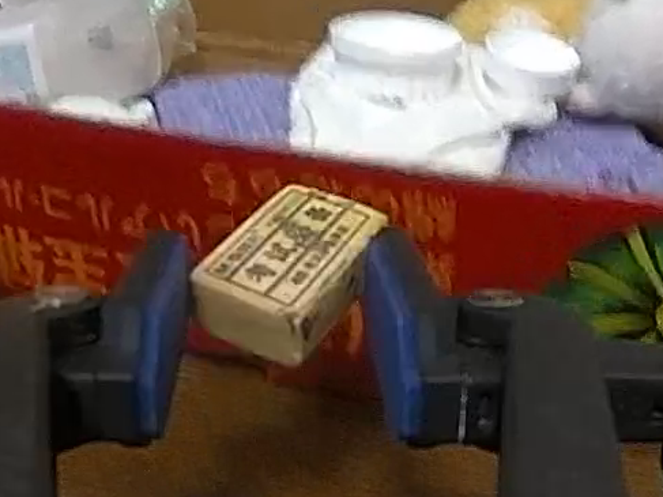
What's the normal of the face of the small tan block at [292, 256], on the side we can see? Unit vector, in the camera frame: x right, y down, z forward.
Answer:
x=0.05, y=-0.77, z=-0.64
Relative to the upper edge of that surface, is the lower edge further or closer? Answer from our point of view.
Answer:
closer
